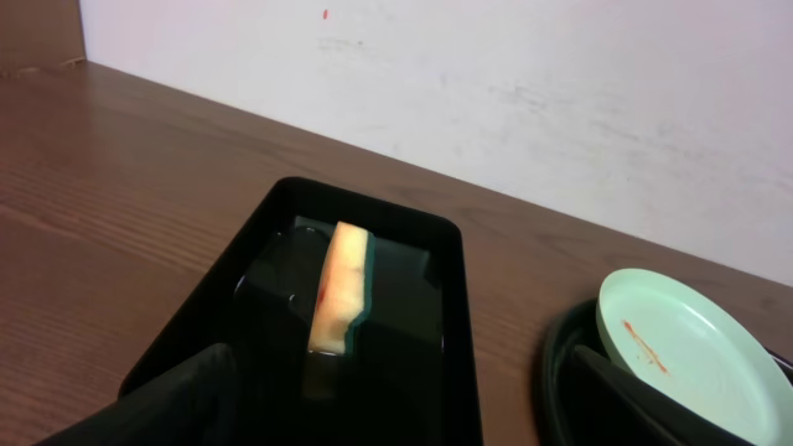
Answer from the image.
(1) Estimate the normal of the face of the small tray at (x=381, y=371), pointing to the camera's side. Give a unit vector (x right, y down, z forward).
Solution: (0.26, -0.81, -0.52)
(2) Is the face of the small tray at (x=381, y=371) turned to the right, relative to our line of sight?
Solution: yep
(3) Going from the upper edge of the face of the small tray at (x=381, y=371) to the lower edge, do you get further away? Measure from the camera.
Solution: nope
